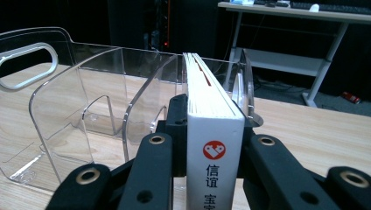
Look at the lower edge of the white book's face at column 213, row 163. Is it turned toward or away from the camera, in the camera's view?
Away.
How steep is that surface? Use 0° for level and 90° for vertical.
76°.
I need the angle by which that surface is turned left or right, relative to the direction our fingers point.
0°.
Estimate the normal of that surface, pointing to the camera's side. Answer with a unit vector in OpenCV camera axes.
[0.00, 0.30, -0.95]
